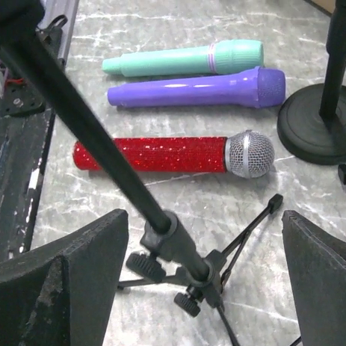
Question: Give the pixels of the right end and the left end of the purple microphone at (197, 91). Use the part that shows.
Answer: (285, 86) and (107, 97)

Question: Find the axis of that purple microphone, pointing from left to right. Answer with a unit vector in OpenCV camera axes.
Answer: [0.91, 0.01, -0.42]

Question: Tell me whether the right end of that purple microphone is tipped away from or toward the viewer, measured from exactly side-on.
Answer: toward the viewer

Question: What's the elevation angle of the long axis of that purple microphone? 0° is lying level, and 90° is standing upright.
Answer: 5 degrees

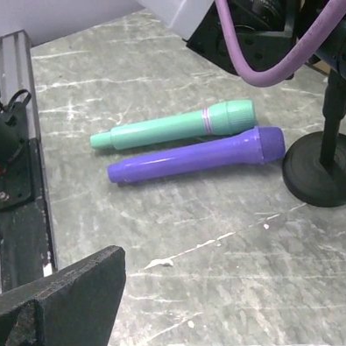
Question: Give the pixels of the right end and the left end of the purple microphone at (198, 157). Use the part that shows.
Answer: (284, 142) and (108, 174)

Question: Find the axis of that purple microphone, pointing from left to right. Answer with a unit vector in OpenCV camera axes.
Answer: [0.94, -0.17, -0.30]

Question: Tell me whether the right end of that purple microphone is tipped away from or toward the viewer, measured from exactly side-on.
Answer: toward the viewer

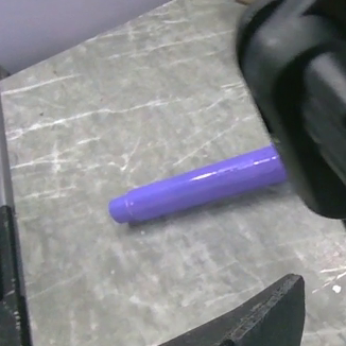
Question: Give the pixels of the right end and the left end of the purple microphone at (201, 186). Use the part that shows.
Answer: (281, 161) and (111, 214)

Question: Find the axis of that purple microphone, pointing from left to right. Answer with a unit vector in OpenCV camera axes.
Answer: [0.84, -0.31, -0.44]

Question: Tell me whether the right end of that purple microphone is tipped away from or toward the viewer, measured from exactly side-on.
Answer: toward the viewer

